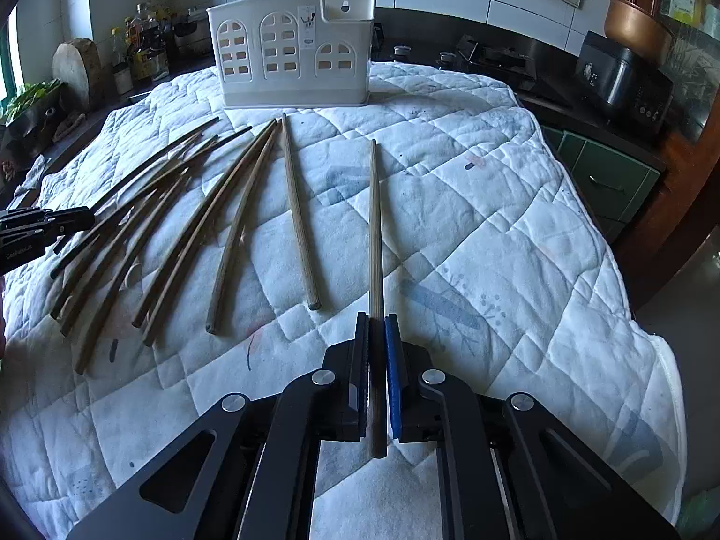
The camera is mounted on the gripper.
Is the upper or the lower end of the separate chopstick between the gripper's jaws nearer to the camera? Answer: the lower end
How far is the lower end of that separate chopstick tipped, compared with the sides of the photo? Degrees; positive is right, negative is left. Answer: 1
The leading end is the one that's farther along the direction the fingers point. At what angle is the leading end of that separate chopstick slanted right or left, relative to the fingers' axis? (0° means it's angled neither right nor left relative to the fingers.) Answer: 0°
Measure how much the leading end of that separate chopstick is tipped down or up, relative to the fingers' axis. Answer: 30° up
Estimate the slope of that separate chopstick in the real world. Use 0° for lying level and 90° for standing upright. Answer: 6°
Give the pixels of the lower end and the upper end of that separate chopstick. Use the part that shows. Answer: (378, 458) and (373, 139)
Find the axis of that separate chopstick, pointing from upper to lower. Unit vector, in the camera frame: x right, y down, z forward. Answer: x=-0.02, y=0.75, z=-0.66
